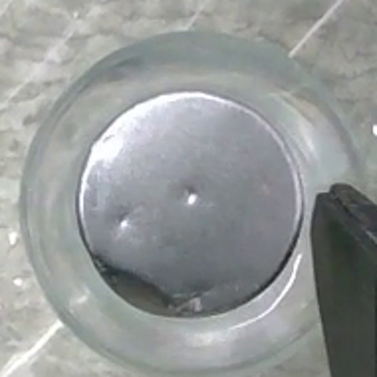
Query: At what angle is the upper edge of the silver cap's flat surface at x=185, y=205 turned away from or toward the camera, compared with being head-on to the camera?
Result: 1 degree toward the camera
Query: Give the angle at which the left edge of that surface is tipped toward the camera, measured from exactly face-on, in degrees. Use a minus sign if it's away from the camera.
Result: 0
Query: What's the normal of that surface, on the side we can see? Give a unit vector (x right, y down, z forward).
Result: x=0.01, y=0.00, z=-1.00
